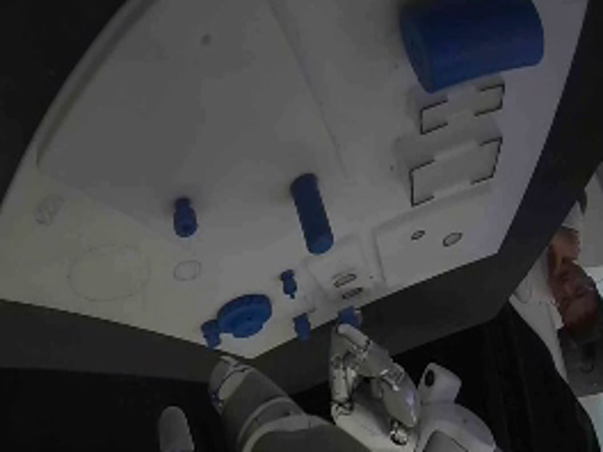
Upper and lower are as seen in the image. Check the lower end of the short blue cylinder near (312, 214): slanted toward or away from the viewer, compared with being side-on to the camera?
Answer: Toward.
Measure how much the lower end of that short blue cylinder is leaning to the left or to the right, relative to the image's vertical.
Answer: 17° right.
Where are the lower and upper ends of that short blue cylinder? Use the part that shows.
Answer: (323, 253) and (300, 176)
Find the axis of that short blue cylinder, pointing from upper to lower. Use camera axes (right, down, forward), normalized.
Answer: (0.28, 0.83, -0.48)
